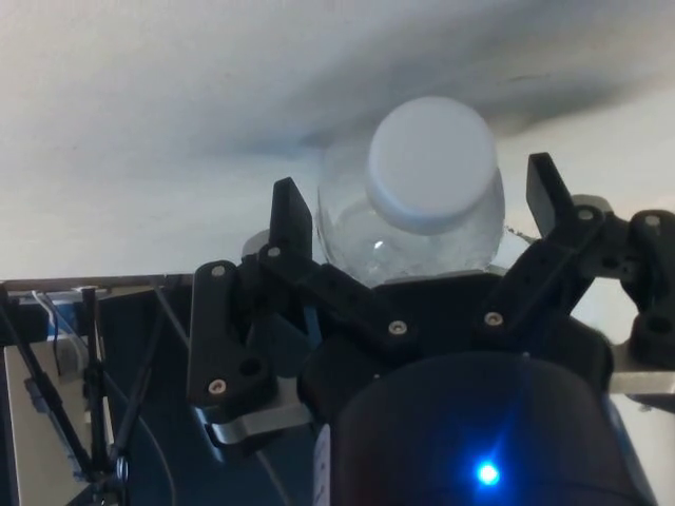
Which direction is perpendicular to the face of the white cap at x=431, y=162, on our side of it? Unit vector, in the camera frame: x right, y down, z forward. x=-0.08, y=-0.15, z=-0.99
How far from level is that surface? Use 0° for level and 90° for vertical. 87°
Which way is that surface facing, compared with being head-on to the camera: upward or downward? upward
